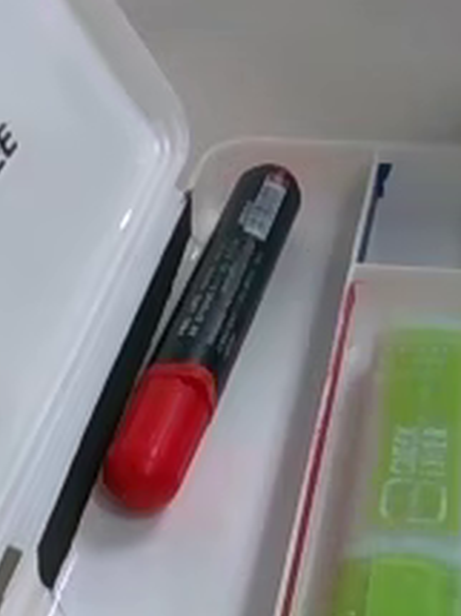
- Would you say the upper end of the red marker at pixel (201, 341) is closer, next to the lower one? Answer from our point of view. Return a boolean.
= false
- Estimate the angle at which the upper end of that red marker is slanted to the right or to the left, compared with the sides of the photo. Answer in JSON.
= {"direction": "right", "degrees": 24}
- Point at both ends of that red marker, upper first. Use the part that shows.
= (278, 167) and (127, 508)
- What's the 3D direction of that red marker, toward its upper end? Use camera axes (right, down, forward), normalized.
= (0.25, -0.58, 0.77)
